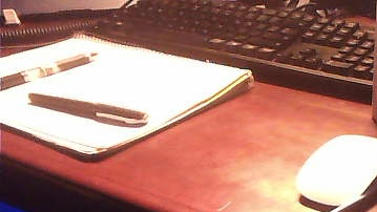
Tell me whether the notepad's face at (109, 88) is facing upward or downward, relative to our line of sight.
upward
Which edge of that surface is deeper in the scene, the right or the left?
the left edge
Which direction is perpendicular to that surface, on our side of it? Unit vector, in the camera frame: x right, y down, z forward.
(-0.15, -0.91, -0.38)
